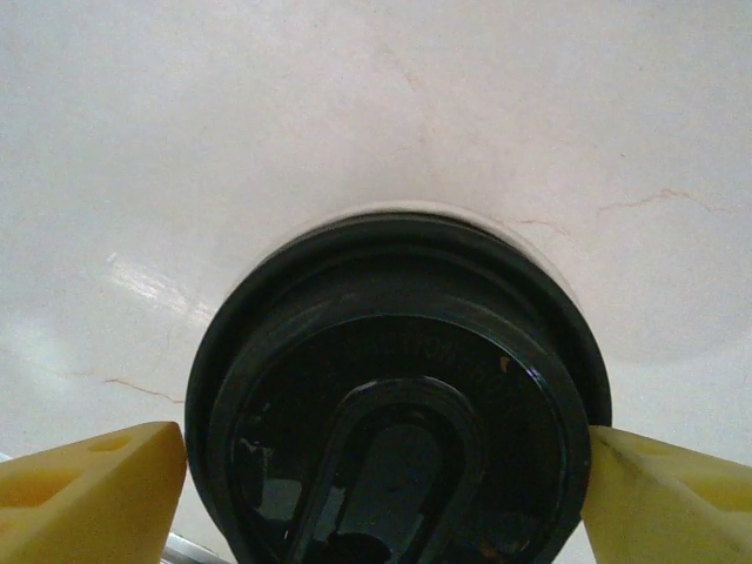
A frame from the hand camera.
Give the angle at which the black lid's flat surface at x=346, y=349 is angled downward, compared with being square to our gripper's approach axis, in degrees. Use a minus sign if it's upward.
-15

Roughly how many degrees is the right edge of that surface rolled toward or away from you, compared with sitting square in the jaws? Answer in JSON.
{"direction": "toward", "degrees": 1}

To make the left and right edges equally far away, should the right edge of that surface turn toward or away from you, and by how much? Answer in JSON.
{"turn": "away", "degrees": 5}

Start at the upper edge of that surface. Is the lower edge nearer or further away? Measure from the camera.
Further away.

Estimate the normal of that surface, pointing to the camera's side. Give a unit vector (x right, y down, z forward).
(-0.01, 0.20, -0.98)

